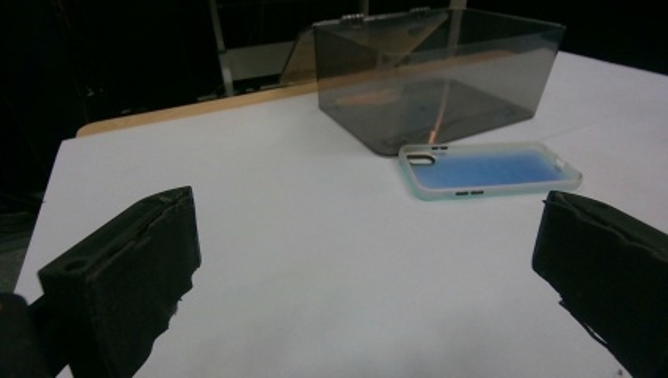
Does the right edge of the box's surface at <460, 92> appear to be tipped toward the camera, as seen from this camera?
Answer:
No.
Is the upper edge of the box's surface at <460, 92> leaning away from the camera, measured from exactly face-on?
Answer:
No.
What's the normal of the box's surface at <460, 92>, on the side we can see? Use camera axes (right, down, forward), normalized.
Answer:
(0.43, 0.54, -0.72)
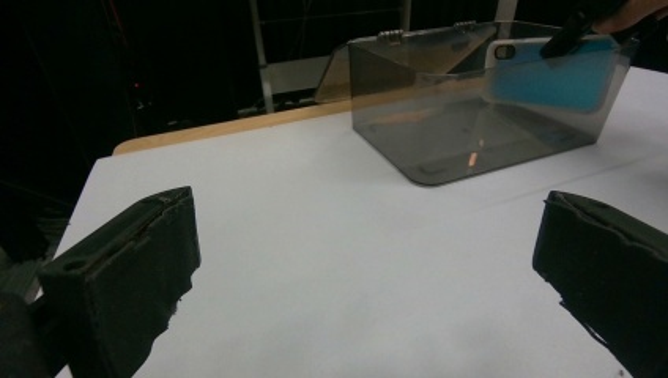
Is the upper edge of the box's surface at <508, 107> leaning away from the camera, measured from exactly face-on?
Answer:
No.
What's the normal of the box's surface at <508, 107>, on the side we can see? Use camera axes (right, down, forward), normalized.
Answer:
(0.34, 0.52, -0.79)
